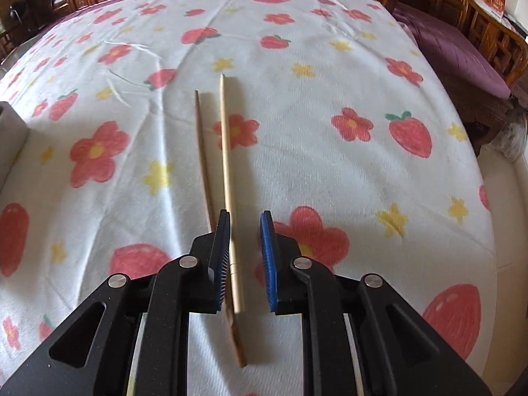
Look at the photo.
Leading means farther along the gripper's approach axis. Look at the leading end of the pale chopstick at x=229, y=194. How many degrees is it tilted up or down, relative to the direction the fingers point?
44 degrees up

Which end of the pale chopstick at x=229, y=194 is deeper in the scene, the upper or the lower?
upper

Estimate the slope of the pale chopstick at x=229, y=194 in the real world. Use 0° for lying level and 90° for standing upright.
1 degree

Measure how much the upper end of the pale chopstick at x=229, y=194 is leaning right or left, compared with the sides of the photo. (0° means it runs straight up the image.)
4 degrees left

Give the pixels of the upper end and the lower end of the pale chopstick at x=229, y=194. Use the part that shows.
x=222, y=74 and x=239, y=313

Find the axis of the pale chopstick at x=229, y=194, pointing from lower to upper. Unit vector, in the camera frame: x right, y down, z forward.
(-0.13, -0.92, 0.37)

